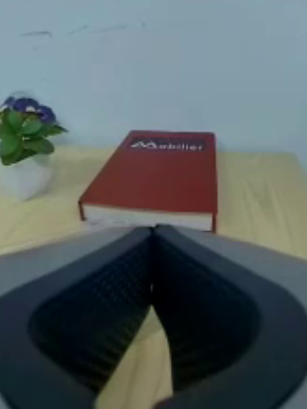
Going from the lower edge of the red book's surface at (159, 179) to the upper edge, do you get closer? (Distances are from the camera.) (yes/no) no
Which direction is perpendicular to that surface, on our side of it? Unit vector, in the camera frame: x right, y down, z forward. (-0.04, -0.80, -0.60)
